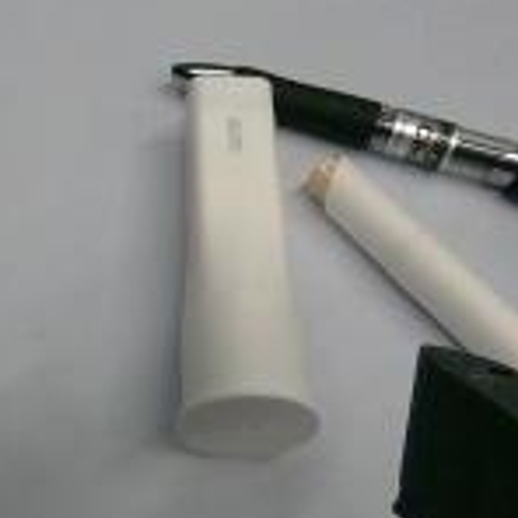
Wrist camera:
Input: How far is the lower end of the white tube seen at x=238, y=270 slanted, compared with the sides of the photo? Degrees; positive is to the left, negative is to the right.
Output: -1
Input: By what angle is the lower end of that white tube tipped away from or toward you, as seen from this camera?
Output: 41 degrees toward me.
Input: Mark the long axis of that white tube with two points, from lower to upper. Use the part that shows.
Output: x=242, y=457 and x=234, y=75
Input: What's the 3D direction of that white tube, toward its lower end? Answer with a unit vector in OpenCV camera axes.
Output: (0.04, 0.78, -0.63)
